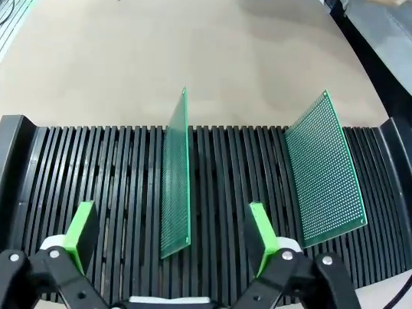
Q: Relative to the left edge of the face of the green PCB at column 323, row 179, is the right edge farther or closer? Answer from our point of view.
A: Closer.
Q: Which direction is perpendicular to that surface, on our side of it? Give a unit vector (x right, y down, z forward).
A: (-0.95, -0.10, -0.30)
